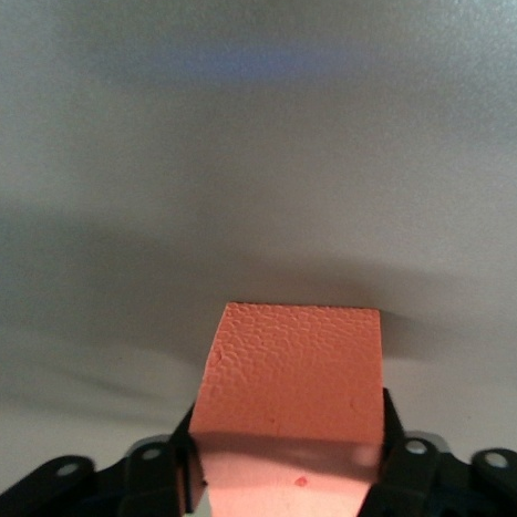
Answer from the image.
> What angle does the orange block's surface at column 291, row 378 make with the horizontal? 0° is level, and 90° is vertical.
86°.
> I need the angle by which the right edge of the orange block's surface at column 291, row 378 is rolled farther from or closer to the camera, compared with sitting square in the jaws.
Farther from the camera by 2°.
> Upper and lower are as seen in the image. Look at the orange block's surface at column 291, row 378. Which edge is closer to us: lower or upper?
The lower edge.
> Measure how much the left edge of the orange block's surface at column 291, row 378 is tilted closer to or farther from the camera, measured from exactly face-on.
Farther from the camera by 2°.
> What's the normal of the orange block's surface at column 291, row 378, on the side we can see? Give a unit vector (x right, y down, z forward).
[-0.06, -0.81, -0.58]
